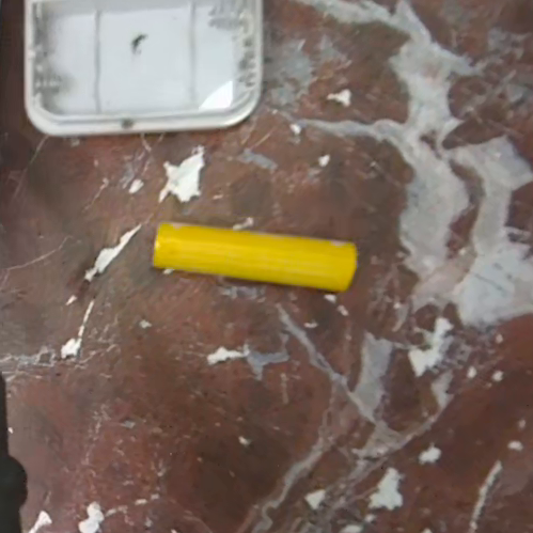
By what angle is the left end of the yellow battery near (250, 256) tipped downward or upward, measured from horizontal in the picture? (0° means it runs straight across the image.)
8° upward.
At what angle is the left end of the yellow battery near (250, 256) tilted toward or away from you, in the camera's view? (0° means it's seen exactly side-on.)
6° toward me.
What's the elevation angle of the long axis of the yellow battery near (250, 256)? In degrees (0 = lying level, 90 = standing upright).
3°.
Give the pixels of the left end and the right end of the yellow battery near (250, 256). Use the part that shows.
(154, 243) and (355, 270)
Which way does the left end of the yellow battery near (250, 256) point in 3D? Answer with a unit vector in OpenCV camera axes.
x=-0.98, y=-0.15, z=-0.12
